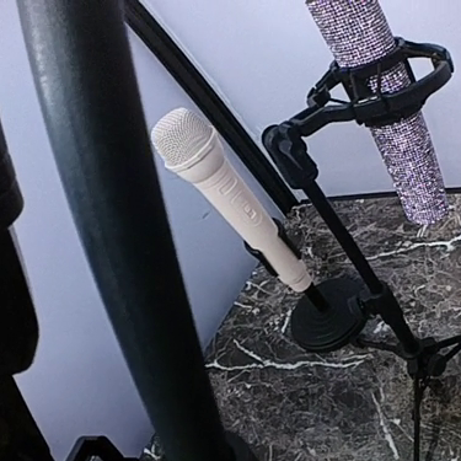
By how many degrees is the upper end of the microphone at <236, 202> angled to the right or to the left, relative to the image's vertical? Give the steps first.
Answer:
Ends: upper <164, 115>; lower <306, 291>
Result: left by 39 degrees
